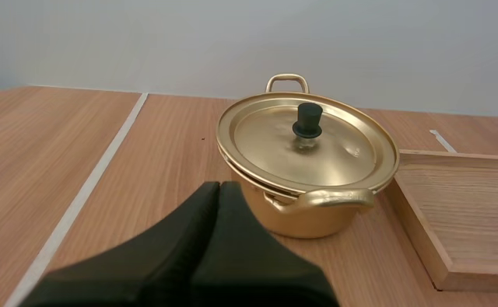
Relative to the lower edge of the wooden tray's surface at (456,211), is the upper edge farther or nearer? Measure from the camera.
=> farther
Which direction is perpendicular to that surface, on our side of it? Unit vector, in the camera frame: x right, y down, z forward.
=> x=0.07, y=-0.79, z=-0.61
